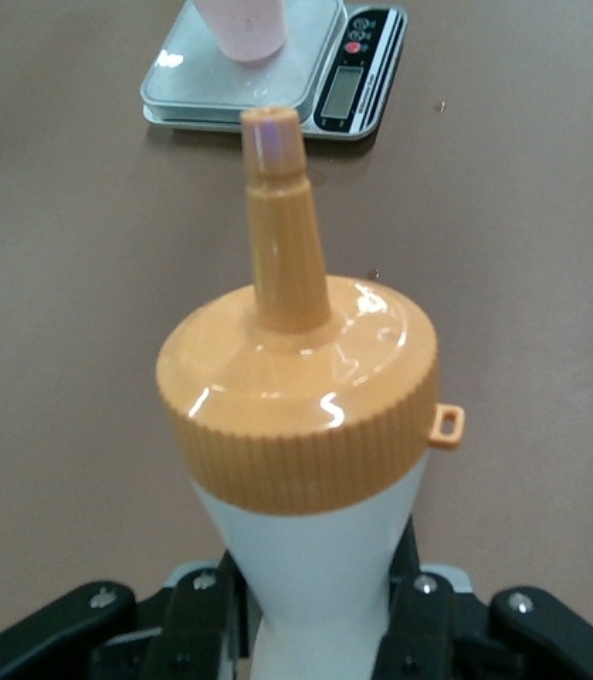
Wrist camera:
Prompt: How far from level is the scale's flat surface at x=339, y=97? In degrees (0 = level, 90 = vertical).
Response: 7 degrees

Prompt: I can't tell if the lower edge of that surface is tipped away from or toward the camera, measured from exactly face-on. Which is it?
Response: toward

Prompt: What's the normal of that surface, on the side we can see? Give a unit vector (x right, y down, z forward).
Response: [-0.15, -0.39, -0.91]

